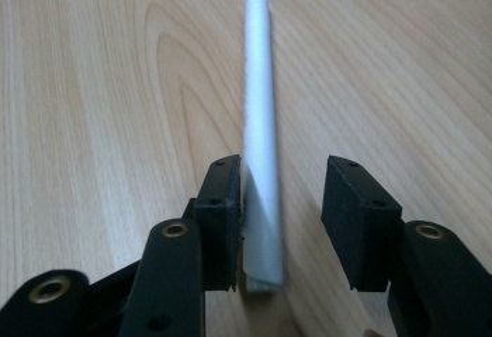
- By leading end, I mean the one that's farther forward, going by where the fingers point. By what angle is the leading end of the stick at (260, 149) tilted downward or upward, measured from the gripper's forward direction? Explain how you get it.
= Ends: upper (255, 0); lower (265, 291)
Axis, lower to upper (right, down, forward): x=-0.01, y=-0.89, z=0.46
Fingers: x=0.02, y=-0.31, z=0.95
Result: up by 45 degrees
